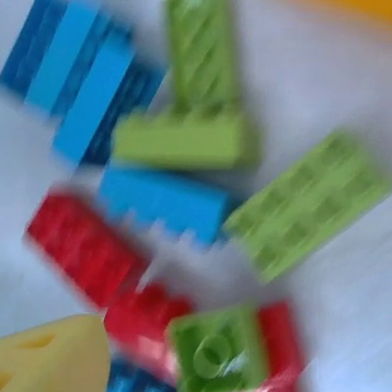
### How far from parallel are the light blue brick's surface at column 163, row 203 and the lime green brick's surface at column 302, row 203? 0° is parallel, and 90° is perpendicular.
5°.

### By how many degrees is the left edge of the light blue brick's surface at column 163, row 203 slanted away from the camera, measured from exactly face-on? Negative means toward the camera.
32

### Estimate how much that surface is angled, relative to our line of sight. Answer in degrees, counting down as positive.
7

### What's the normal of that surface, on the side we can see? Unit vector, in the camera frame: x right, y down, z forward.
x=-0.47, y=0.09, z=-0.88

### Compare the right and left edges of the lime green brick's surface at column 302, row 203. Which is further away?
Left.

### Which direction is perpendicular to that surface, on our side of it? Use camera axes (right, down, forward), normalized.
x=-0.45, y=0.00, z=-0.89

